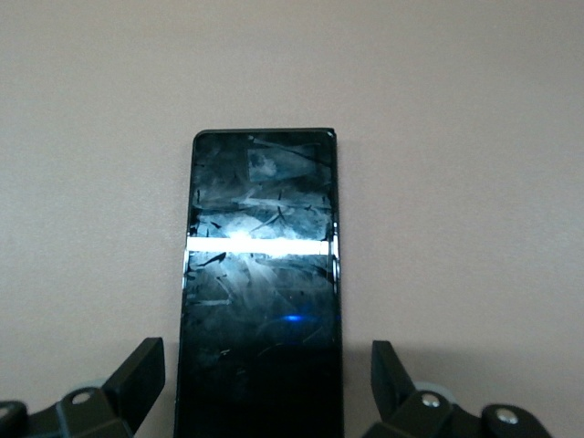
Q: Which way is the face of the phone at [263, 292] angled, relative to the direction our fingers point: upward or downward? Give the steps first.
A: Normal (right, down, forward): (-0.01, -0.22, -0.98)
Fingers: (0.00, -0.11, 0.99)
Result: up
